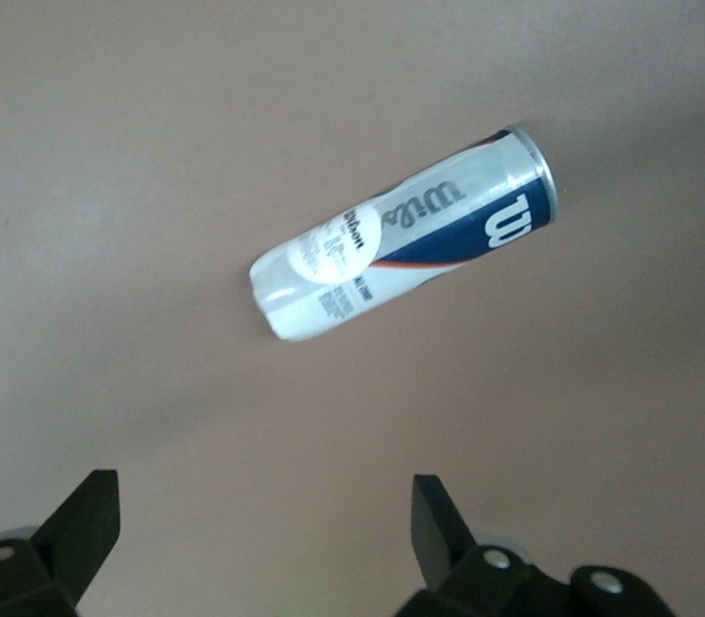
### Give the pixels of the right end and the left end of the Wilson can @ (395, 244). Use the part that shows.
(547, 166) and (262, 312)

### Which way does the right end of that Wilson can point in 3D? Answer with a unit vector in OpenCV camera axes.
[0.89, -0.44, -0.10]

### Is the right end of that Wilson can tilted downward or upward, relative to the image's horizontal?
Up

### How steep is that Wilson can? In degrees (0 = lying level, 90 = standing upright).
0 degrees

